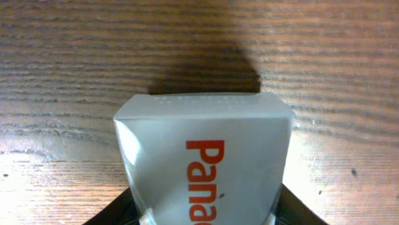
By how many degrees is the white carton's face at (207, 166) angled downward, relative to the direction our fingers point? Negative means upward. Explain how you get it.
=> Normal (right, down, forward): [0.00, 0.33, -0.94]
Fingers: [0.00, -0.42, 0.91]
Result: -5
